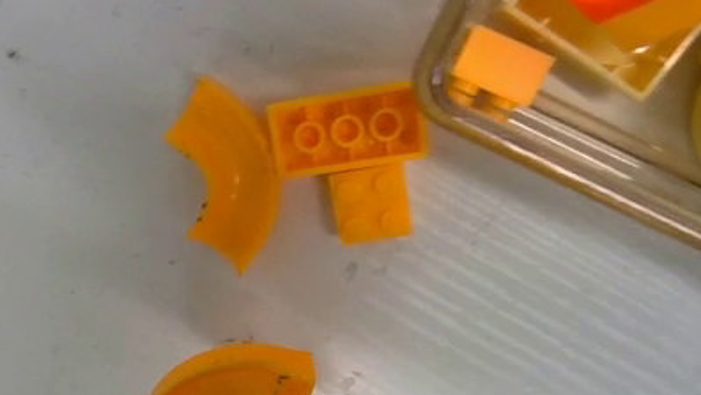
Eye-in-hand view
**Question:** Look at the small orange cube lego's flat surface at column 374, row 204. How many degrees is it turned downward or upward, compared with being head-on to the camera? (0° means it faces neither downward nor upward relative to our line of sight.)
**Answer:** 10° down

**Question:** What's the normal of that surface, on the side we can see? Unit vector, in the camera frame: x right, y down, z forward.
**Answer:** (-0.02, 0.17, -0.99)

